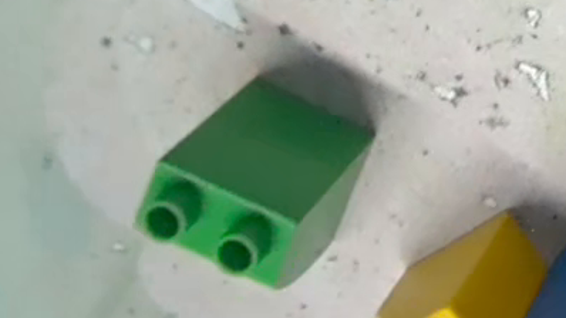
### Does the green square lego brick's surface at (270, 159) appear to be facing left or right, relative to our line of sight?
Right.

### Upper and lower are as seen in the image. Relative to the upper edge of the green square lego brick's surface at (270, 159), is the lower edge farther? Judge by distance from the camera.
Nope.

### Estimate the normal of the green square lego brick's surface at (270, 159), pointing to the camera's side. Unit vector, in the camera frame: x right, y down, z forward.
x=0.22, y=-0.70, z=-0.68

